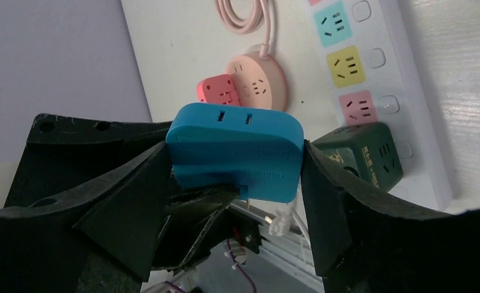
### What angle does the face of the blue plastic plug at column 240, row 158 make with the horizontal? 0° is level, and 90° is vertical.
42°

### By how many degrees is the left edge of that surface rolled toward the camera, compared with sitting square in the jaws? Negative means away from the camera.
-8

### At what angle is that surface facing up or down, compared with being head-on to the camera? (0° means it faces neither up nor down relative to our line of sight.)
47° down

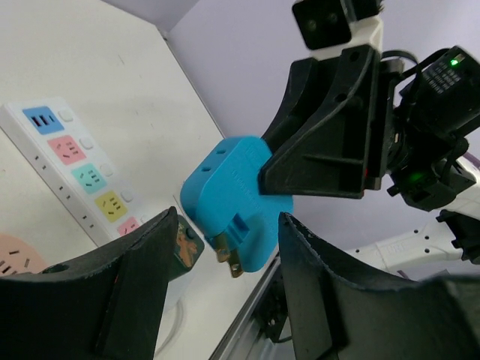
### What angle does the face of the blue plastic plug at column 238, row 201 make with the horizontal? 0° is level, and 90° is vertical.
36°

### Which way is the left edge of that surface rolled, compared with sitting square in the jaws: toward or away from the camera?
toward

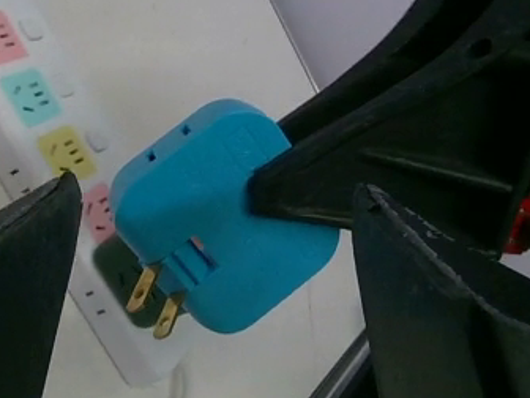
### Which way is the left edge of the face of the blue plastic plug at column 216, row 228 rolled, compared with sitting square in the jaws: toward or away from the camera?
toward

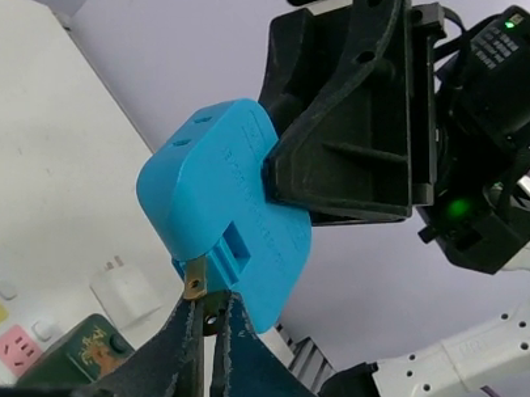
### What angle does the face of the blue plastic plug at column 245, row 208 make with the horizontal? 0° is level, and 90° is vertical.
31°

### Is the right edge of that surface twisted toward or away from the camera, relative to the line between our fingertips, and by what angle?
53° away

